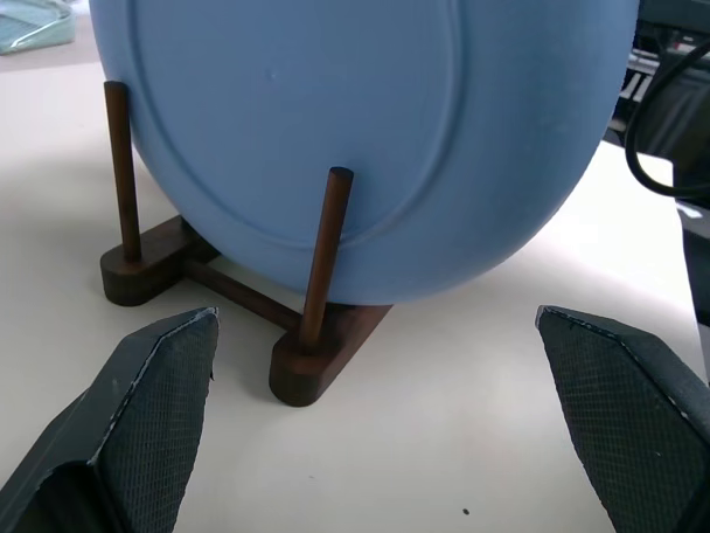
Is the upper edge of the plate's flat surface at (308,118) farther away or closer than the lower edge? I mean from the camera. Closer.
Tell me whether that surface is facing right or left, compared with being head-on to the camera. Left.
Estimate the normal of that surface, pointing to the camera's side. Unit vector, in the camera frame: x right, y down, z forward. (-0.45, 0.46, -0.77)
